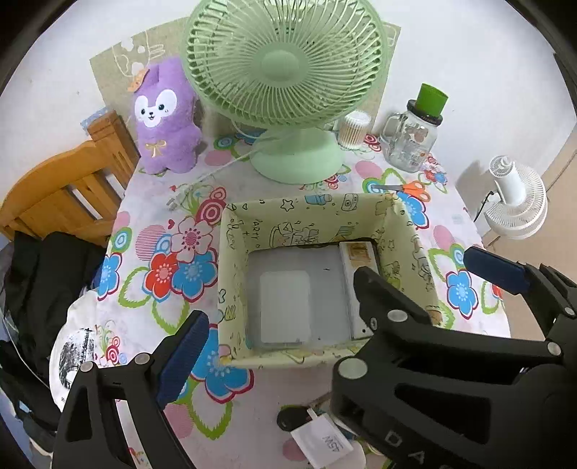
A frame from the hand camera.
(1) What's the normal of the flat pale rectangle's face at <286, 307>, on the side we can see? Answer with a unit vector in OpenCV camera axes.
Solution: (-0.05, -0.53, -0.85)
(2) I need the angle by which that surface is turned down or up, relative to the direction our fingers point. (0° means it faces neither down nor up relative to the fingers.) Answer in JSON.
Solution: {"direction": "up", "degrees": 43}
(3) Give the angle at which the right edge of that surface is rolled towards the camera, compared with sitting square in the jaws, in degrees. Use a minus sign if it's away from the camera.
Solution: 3
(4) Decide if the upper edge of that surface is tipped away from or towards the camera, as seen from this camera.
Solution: Away
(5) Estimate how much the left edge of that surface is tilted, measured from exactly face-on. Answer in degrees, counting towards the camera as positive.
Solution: -3
